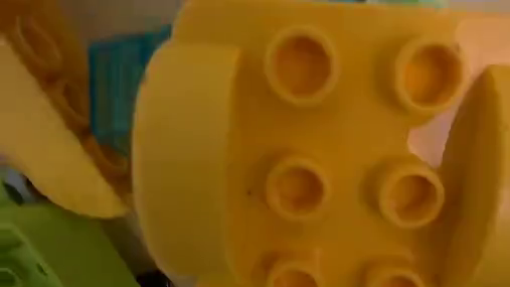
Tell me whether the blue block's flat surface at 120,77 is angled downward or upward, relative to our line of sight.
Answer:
upward
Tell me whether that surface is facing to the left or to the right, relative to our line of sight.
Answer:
to the left
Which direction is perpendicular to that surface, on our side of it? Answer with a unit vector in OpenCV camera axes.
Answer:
(-0.20, -0.22, -0.96)
